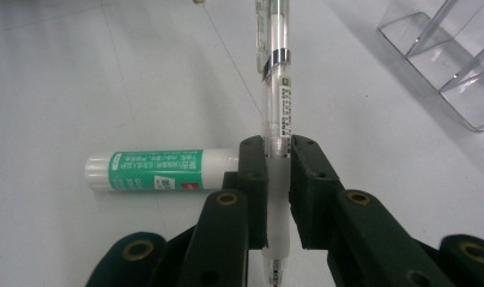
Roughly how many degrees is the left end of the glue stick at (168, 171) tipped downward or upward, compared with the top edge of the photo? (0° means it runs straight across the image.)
2° downward
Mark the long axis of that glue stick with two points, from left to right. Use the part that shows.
(85, 173) and (238, 169)
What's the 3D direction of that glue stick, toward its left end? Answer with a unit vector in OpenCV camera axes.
x=-1.00, y=0.03, z=0.02
